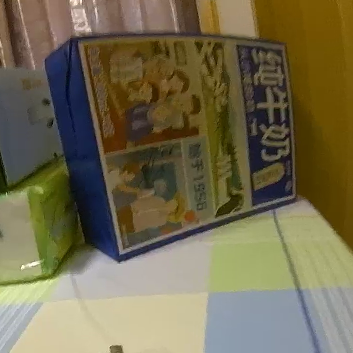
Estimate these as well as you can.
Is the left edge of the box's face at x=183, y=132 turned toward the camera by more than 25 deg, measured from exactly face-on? yes
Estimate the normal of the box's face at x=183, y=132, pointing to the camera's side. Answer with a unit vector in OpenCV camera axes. (0.57, 0.10, -0.82)
